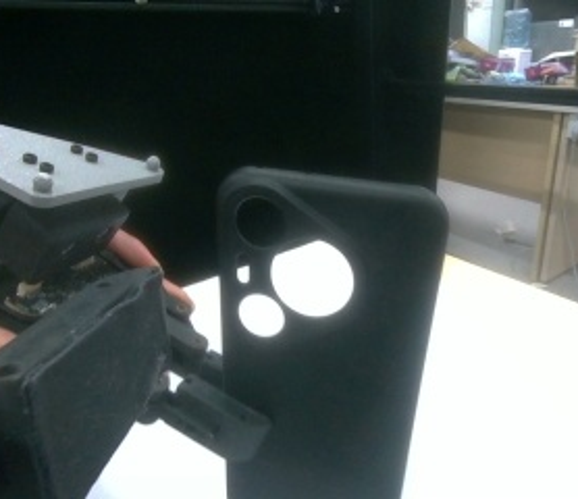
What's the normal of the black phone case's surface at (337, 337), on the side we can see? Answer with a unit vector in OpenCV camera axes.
[-0.30, 0.35, -0.89]
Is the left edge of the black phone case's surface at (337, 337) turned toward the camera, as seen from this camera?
no
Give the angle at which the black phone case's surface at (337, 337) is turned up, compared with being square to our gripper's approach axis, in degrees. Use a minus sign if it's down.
-4
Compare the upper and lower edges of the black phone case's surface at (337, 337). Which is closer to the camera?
upper
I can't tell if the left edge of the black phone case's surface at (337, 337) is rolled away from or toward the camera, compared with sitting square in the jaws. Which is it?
away
